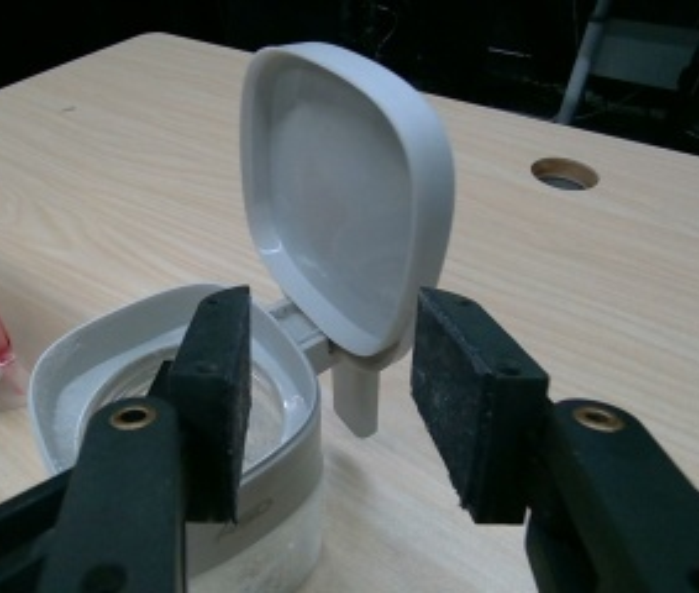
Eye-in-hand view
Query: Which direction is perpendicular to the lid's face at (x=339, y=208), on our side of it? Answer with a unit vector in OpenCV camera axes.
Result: (-0.75, 0.37, -0.55)
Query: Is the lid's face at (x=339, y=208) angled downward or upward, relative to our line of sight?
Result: Down.
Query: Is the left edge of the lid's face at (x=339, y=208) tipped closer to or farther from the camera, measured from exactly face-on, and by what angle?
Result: Farther by 52 degrees.
